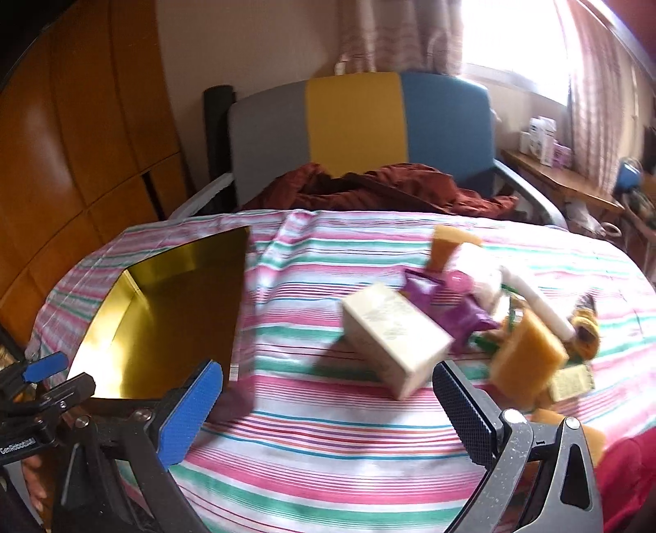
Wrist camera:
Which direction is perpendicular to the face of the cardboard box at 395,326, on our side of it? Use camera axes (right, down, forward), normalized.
(-0.11, -0.79, -0.60)
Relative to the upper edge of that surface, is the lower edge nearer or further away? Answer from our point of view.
Nearer.
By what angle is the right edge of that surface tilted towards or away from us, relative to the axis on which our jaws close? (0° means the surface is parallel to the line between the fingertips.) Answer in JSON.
{"direction": "towards", "degrees": 7}
